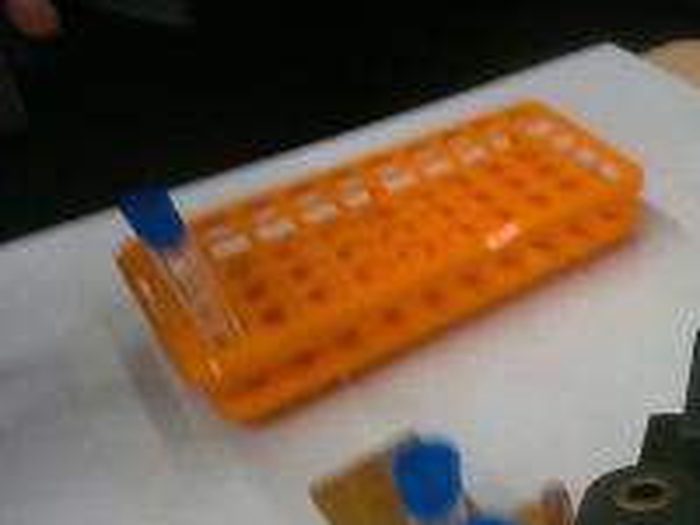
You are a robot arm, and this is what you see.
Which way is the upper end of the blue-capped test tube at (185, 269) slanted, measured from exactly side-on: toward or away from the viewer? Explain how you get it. Ends: upper (140, 191); lower (227, 342)
Axis, lower to upper (right, down, forward): [-0.21, -0.72, -0.66]
Result: toward
